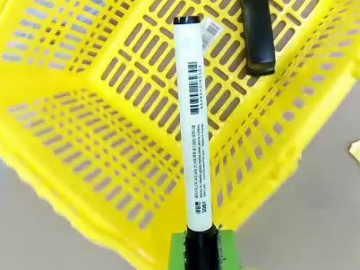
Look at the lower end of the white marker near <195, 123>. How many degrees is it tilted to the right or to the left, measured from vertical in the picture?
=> to the right by 4 degrees
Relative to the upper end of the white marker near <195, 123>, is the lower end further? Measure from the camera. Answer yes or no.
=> yes
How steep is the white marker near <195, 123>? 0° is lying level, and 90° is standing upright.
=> 13 degrees
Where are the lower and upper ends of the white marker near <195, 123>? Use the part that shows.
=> <201, 231> and <187, 16>
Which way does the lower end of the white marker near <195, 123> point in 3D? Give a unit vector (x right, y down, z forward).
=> (0.08, 0.93, 0.36)
